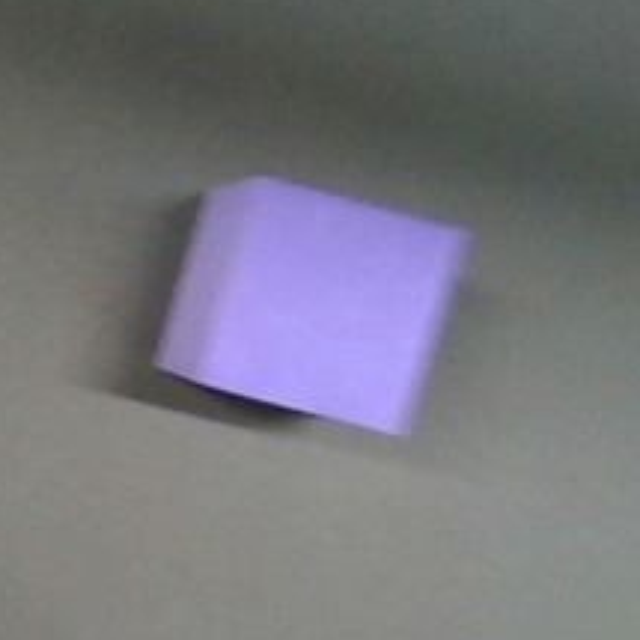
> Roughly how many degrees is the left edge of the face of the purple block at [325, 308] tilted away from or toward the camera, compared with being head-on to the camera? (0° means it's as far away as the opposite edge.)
Toward by 18°.
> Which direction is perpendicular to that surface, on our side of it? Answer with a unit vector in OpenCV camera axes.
[0.30, 0.02, -0.95]
